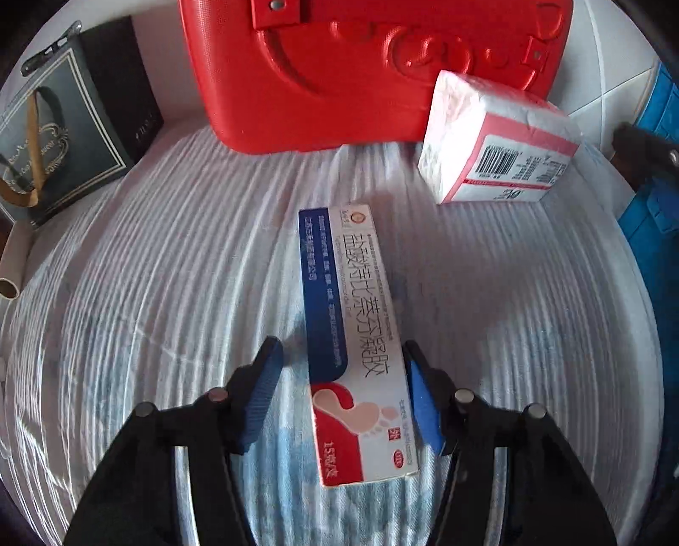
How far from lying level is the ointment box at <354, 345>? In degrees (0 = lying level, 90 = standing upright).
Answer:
2 degrees
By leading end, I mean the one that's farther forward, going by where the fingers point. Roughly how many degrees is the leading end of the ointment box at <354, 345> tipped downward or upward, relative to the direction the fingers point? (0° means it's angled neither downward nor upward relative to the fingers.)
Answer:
47 degrees upward
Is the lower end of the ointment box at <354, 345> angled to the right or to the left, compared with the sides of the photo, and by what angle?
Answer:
7 degrees to the right
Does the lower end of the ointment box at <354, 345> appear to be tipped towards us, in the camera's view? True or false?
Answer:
true
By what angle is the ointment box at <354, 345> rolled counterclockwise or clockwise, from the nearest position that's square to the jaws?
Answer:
8 degrees counterclockwise
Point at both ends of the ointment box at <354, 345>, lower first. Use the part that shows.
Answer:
<370, 484> and <336, 204>
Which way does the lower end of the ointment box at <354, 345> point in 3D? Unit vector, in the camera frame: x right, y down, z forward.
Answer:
x=0.10, y=0.87, z=-0.49
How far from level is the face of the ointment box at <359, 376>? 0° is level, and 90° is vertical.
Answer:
2 degrees
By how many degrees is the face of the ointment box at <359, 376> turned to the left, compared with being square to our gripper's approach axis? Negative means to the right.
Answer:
-2
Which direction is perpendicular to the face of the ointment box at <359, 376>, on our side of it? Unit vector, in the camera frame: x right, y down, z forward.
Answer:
x=0.04, y=-0.50, z=-0.87
